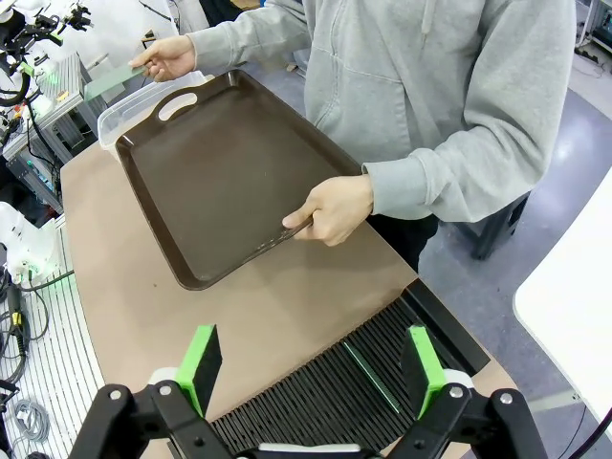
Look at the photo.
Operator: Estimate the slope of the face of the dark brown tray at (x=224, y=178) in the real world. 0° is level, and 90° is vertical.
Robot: 3 deg
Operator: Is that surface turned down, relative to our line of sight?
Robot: No
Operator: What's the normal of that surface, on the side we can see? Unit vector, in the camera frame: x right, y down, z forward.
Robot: [-0.08, -0.52, -0.85]
